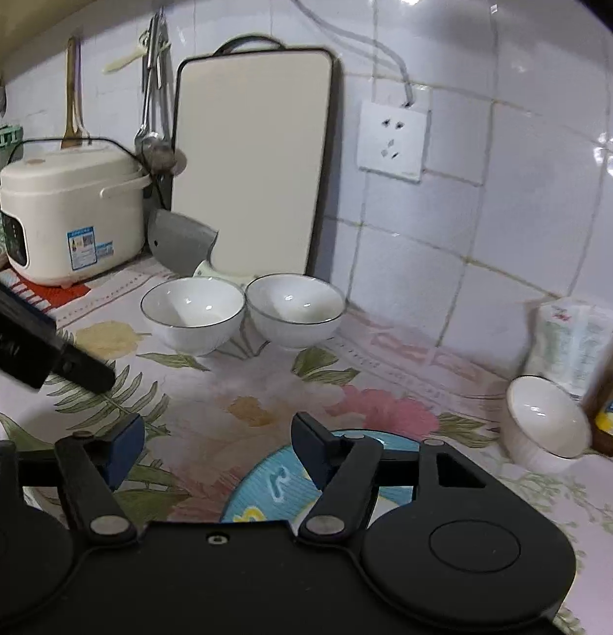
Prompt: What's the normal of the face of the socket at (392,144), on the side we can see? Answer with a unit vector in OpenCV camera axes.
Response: [-0.46, 0.40, -0.79]

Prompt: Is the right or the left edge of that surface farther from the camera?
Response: the left edge

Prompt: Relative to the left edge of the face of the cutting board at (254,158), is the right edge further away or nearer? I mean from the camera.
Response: nearer

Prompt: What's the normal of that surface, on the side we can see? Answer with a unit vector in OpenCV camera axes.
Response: [-0.46, 0.28, -0.84]

